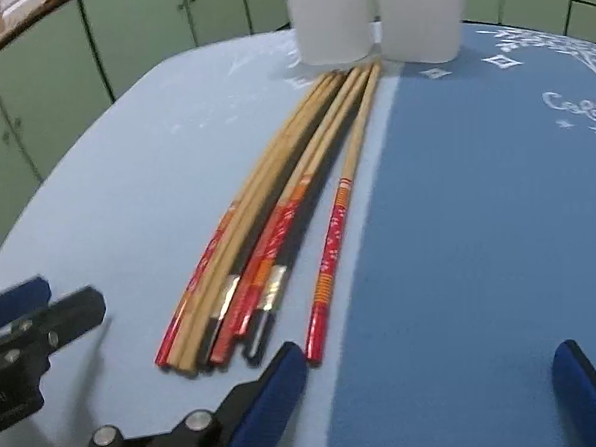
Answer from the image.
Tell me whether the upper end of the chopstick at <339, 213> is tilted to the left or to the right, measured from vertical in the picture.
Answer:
right
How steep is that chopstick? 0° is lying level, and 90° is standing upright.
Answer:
0°
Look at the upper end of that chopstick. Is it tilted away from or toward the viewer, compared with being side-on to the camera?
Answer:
away
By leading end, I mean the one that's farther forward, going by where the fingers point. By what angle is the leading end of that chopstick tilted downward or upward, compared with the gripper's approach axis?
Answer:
up by 37°
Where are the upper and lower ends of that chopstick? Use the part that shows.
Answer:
<378, 63> and <312, 365>
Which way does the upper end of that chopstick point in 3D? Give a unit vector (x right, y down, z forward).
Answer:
[0.22, -0.74, 0.64]
